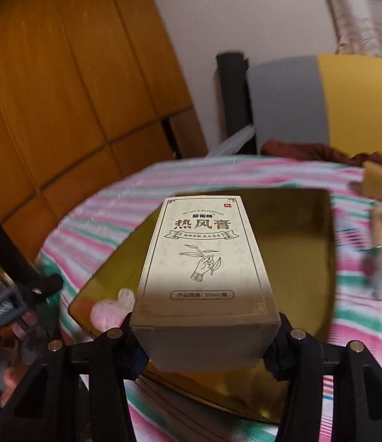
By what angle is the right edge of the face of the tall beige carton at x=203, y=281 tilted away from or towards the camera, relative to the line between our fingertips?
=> 3 degrees towards the camera
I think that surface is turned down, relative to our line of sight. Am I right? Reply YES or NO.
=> NO
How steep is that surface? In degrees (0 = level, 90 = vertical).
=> 15 degrees
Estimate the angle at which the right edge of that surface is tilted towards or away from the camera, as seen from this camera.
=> 4 degrees towards the camera
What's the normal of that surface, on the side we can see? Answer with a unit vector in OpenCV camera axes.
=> x=-0.08, y=-0.85, z=-0.52
